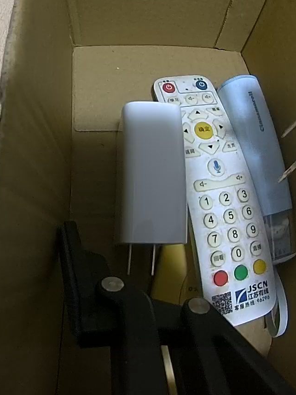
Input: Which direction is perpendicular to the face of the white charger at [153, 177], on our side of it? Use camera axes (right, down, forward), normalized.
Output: (0.21, -0.16, -0.97)
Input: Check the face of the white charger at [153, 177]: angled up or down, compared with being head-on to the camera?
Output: Up.
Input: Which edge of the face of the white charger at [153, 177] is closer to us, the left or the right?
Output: Left.
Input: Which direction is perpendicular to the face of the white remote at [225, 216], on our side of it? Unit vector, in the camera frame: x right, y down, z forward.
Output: (0.11, -0.35, -0.93)
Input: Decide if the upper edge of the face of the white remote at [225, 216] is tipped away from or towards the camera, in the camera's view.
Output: Away.
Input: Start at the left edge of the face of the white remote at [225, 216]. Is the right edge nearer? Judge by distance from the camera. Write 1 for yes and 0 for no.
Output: 0
